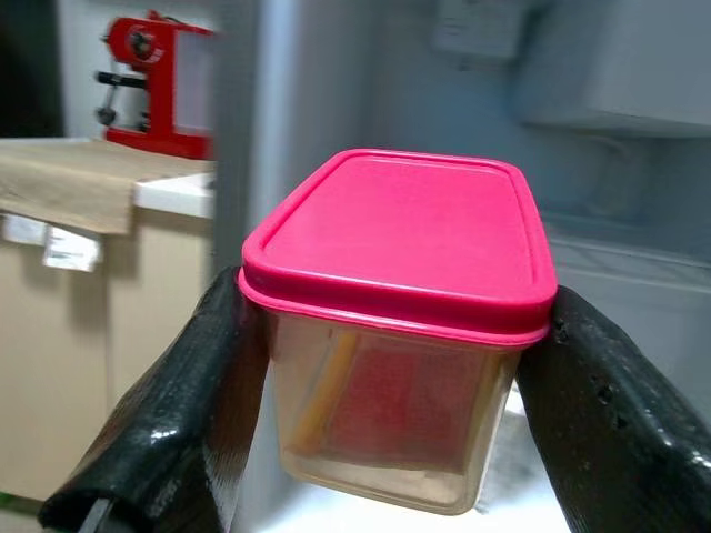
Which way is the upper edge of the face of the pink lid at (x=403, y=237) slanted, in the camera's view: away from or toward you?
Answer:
away
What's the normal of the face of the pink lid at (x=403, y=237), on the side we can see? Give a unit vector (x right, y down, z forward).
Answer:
x=0.02, y=-0.89, z=-0.46
